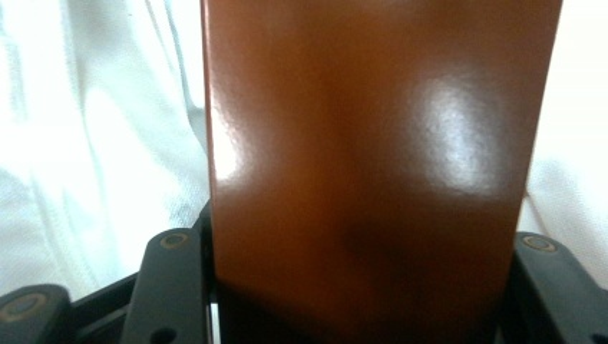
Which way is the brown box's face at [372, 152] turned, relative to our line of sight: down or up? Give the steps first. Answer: Normal (right, down, forward): x=-0.06, y=0.23, z=-0.97
Result: down
